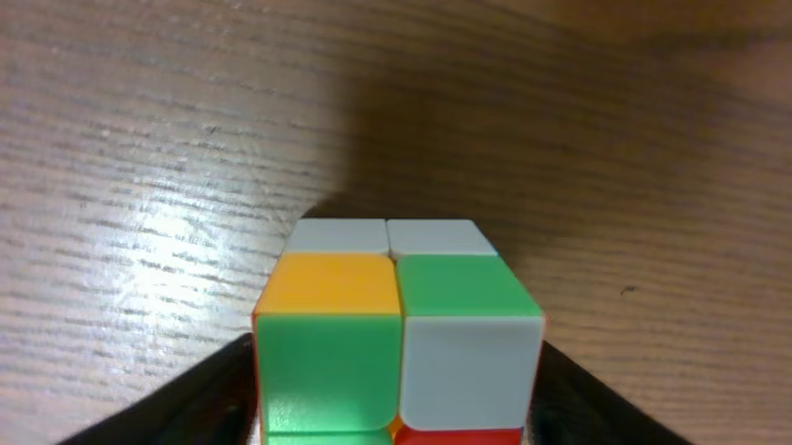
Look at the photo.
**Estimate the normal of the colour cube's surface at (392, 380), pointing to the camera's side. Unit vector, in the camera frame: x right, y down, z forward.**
(0.07, 0.31, -0.95)

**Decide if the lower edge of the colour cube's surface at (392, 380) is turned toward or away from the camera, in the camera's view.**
away

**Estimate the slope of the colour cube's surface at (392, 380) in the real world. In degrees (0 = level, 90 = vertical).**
1 degree

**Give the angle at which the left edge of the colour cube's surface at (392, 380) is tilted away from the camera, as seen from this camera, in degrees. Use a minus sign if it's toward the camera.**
-4

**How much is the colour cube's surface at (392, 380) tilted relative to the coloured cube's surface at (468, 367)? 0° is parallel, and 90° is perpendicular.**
0 degrees

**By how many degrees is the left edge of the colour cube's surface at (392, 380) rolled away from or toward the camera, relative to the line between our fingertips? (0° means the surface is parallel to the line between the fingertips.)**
toward by 4 degrees

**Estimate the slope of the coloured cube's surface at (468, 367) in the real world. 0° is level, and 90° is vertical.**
1 degree

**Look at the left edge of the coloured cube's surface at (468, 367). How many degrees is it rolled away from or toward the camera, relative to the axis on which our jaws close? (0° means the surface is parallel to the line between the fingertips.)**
toward by 4 degrees

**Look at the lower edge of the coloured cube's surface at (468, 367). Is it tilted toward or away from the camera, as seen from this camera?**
away

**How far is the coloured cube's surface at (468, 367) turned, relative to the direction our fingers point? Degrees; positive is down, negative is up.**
-6

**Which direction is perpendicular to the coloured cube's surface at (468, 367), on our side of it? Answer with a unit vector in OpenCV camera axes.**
(0.06, 0.31, -0.95)

